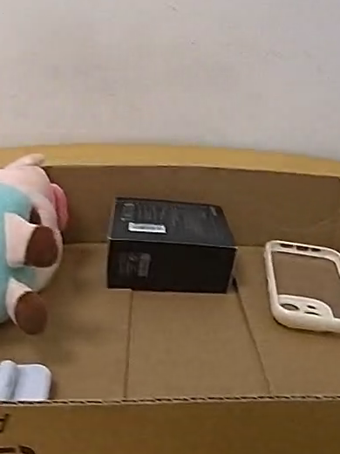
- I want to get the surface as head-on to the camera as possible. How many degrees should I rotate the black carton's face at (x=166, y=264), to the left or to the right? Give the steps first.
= Normal (right, down, forward): [0.05, 0.32, -0.95]
Result: turn it 3° left
